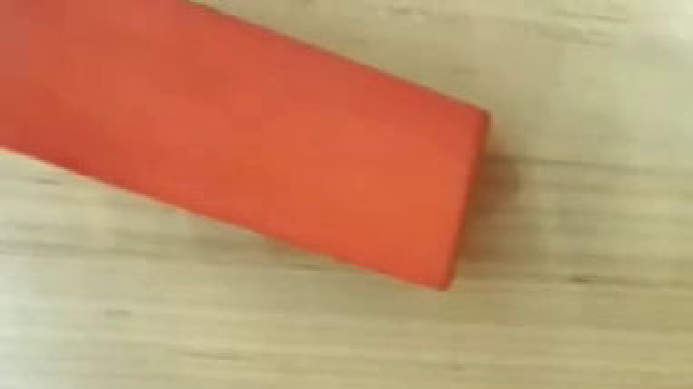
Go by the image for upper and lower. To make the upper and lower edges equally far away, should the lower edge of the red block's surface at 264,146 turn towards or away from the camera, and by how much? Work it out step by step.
Normal (right, down, forward): (-0.22, 0.03, -0.97)
Result: Turn it towards the camera by 1 degree.
